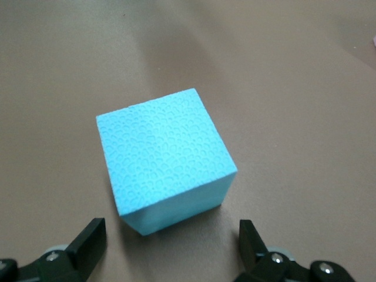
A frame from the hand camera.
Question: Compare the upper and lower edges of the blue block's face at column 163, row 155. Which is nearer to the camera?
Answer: The lower edge.

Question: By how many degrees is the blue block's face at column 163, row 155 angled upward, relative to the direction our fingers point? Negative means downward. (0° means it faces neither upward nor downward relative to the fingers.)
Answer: 35

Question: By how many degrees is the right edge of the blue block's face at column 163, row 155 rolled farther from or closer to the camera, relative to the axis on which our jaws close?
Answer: Farther from the camera by 2°.

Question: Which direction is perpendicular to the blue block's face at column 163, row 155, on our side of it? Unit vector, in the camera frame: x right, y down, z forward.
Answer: x=0.02, y=-0.48, z=-0.87

